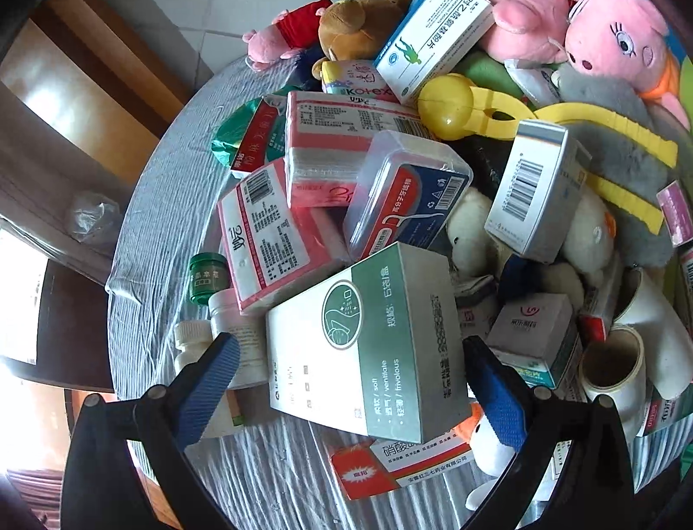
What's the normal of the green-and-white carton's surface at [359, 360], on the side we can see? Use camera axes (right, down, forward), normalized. [-0.80, -0.13, -0.58]
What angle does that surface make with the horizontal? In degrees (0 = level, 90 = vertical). 37°
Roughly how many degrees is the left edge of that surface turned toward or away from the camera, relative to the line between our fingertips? away by 54°
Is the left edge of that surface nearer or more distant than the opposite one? more distant
